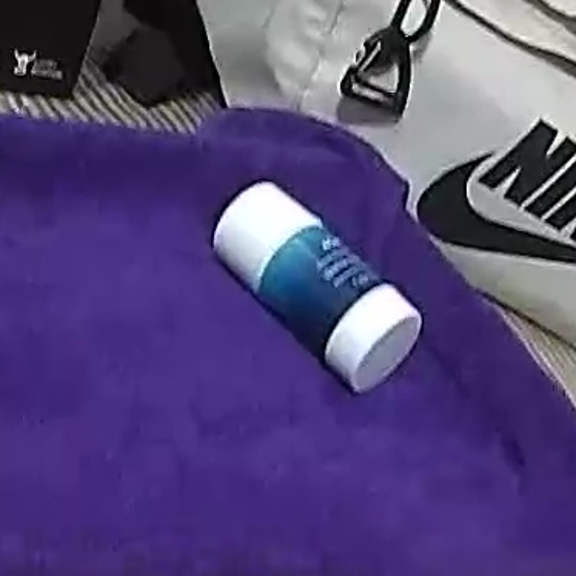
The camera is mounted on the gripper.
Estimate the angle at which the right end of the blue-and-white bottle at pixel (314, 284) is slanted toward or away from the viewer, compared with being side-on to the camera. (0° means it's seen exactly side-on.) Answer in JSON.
{"direction": "toward", "degrees": 23}

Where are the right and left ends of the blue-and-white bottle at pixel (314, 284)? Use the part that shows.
(397, 369) and (228, 202)

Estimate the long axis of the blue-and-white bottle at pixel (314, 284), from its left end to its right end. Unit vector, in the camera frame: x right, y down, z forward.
x=0.66, y=0.64, z=-0.41

